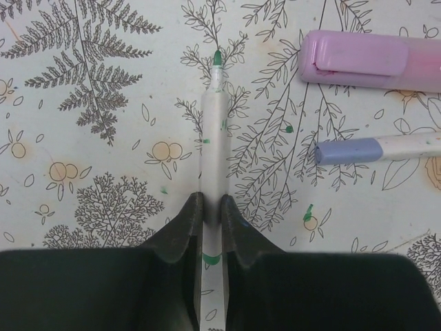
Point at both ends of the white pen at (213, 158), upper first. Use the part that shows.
(216, 50) and (210, 264)
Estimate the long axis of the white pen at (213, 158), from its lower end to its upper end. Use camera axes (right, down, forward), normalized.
[0.03, -0.99, -0.11]
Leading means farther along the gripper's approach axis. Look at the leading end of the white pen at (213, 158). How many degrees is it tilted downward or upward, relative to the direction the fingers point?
up by 46°
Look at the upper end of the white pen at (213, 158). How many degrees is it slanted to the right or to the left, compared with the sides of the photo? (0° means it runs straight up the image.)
right by 2°
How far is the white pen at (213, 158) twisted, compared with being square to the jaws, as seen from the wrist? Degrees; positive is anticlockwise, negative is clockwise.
-2
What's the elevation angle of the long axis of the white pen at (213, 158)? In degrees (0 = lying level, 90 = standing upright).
5°
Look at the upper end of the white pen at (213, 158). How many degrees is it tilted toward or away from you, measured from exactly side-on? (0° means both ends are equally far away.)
toward by 5°
